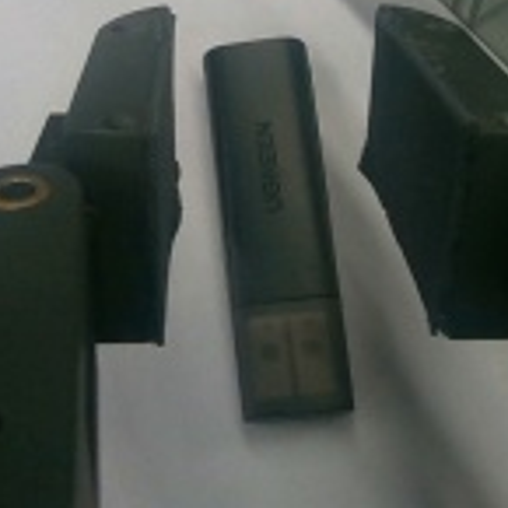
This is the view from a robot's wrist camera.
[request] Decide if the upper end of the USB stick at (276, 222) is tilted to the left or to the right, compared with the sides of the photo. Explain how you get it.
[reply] Ends: upper (249, 41); lower (305, 419)
Result: To the left
